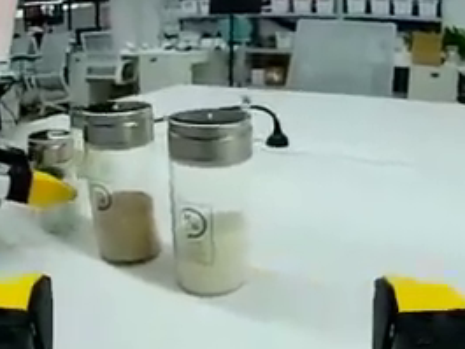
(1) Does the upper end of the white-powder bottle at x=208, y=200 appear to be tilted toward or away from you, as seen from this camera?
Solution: Toward
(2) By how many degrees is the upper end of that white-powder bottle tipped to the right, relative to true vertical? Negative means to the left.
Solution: -1
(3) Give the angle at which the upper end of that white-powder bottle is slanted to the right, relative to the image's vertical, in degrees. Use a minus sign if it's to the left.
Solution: -2
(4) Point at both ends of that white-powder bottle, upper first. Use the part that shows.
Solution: x=205, y=104 and x=211, y=295
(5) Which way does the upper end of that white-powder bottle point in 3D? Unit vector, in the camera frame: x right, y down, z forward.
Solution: x=-0.01, y=-0.94, z=-0.33
